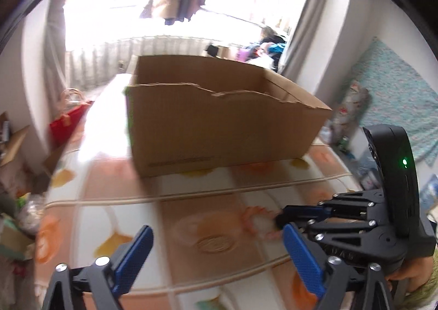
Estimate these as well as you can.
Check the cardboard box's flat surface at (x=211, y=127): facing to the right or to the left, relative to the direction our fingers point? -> right
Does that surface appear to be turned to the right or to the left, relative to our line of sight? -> right
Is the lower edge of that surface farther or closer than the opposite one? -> farther
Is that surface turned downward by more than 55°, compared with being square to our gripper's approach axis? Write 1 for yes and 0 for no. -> 0
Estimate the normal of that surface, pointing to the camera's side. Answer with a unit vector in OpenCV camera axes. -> (0.35, 0.69, -0.63)
